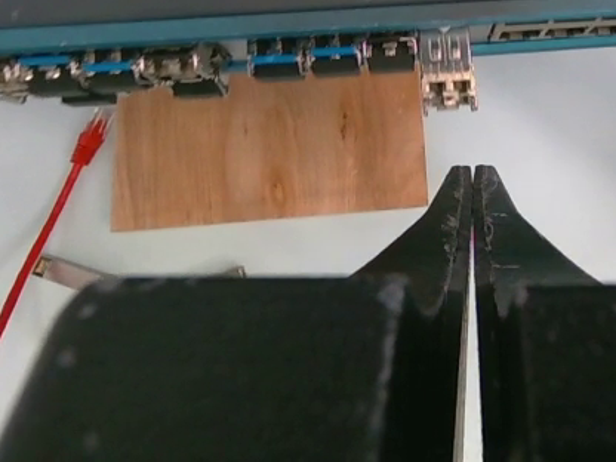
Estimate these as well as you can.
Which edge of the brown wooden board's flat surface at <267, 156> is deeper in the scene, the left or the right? left
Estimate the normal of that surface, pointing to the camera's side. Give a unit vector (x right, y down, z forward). (-0.14, 0.01, -0.99)
